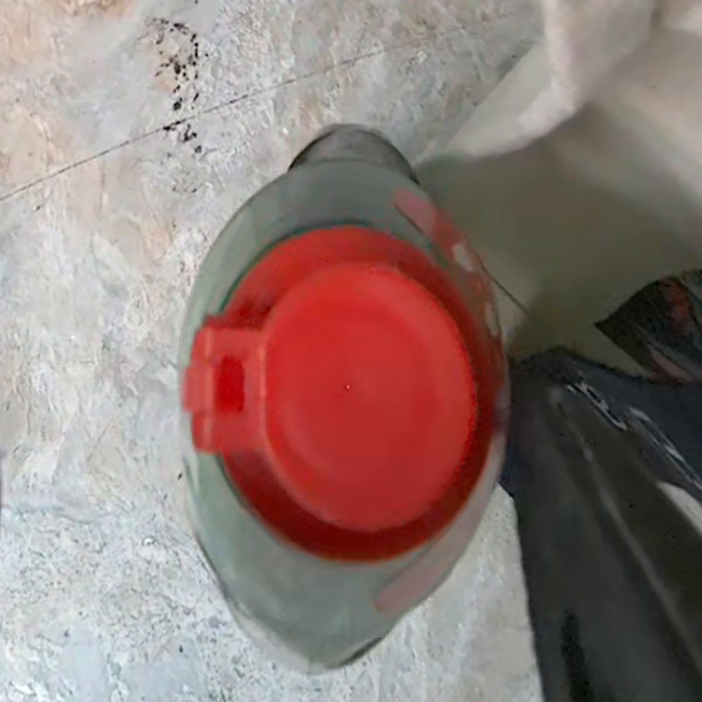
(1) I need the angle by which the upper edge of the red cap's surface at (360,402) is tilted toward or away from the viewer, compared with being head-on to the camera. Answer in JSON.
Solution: {"direction": "toward", "degrees": 4}
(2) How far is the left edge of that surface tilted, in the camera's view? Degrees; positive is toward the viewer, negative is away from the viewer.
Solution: 6
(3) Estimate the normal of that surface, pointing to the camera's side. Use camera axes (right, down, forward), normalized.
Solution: [0.10, 0.03, -0.99]
